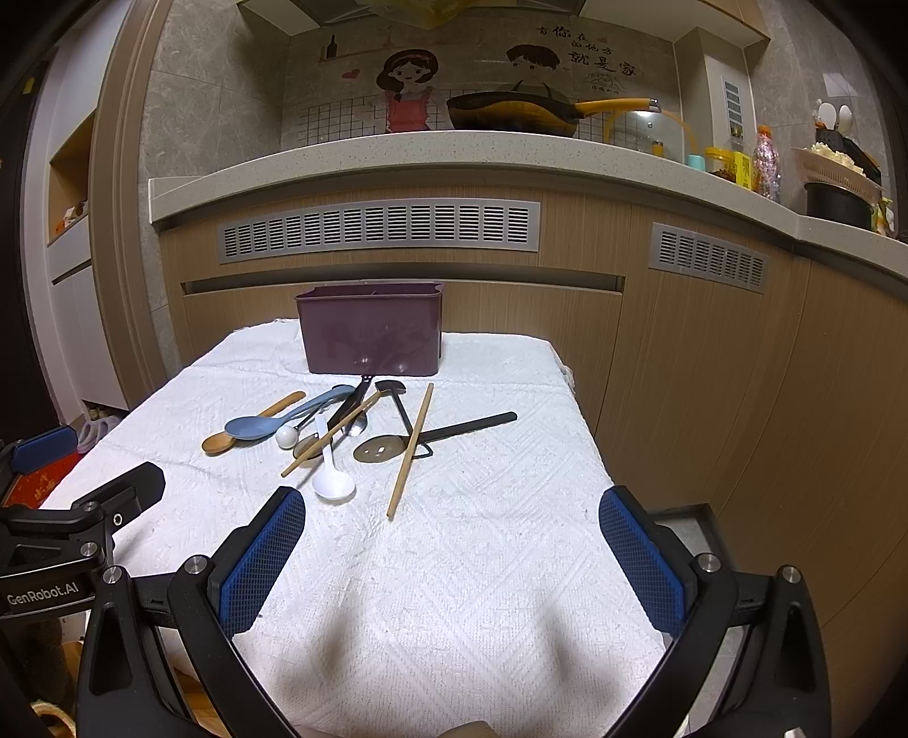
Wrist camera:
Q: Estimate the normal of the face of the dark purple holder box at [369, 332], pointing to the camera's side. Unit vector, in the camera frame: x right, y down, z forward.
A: [-0.04, 0.43, -0.90]
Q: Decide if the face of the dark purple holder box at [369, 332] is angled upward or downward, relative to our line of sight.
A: down
